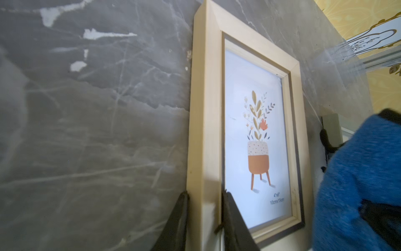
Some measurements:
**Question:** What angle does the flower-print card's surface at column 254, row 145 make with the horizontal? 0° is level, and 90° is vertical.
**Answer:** 1°.

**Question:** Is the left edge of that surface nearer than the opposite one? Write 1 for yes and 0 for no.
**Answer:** 1

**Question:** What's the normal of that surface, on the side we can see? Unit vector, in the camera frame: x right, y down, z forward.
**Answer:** [0.51, -0.12, -0.85]

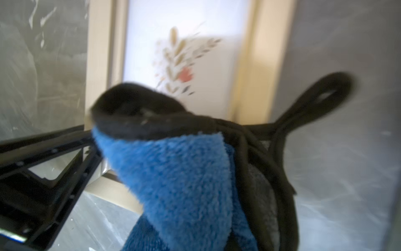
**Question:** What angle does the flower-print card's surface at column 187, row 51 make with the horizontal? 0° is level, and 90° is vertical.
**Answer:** 2°.

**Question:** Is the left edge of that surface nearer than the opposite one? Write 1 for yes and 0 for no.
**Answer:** 0

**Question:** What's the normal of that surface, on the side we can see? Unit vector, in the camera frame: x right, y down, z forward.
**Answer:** [-0.26, 0.15, -0.95]

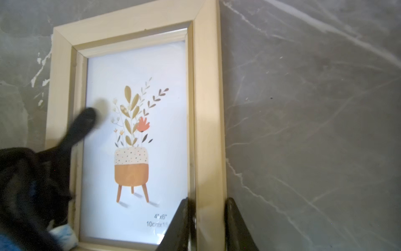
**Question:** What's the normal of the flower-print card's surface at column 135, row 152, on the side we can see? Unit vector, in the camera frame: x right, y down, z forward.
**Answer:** [-0.23, -0.08, -0.97]

